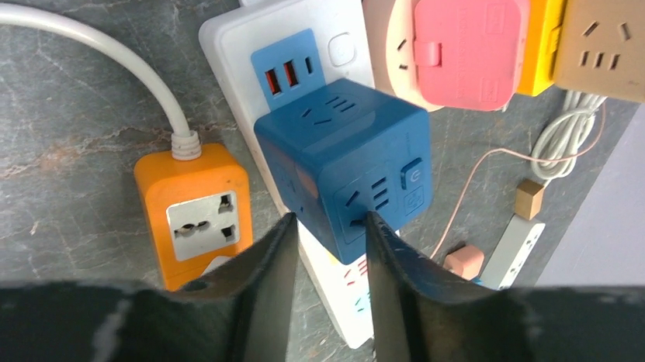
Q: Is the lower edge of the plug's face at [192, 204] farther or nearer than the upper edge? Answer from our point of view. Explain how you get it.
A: Normal (right, down, forward): x=0.54, y=0.41, z=-0.73
Result: Farther.
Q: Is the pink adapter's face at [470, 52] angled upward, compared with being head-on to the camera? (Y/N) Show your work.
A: Normal (right, down, forward): x=-0.60, y=0.61, z=-0.52
Result: N
